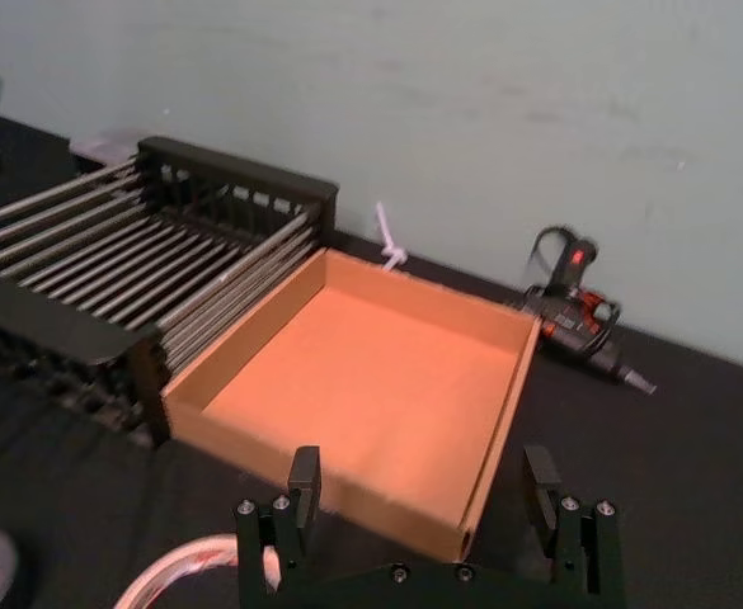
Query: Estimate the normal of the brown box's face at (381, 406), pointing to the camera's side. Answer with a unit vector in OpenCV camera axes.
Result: x=0.07, y=-0.80, z=-0.60
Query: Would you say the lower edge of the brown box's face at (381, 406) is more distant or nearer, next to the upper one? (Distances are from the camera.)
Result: Nearer.
